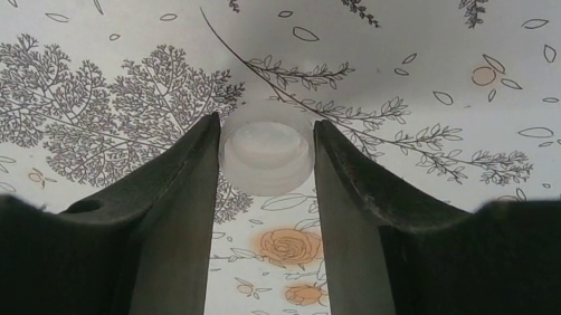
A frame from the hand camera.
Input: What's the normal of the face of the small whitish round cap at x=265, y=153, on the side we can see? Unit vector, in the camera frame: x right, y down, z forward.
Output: [0.11, 0.34, -0.93]
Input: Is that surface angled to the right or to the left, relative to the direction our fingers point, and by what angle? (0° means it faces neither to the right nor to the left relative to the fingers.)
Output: to the right by 7 degrees
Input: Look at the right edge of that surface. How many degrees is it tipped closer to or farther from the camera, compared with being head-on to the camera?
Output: farther from the camera by 5 degrees
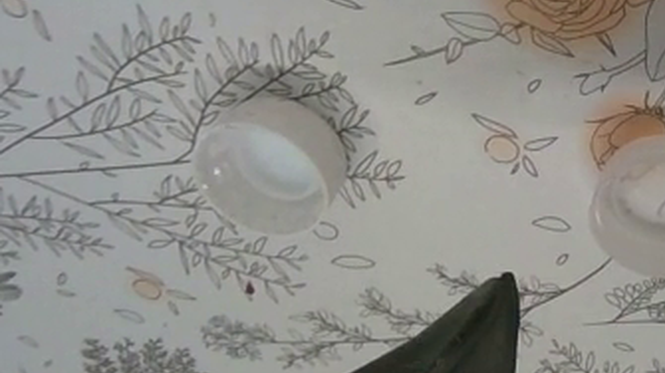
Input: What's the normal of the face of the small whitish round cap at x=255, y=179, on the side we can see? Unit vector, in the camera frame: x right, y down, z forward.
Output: [-0.42, 0.44, -0.79]
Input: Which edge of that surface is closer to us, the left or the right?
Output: the right edge
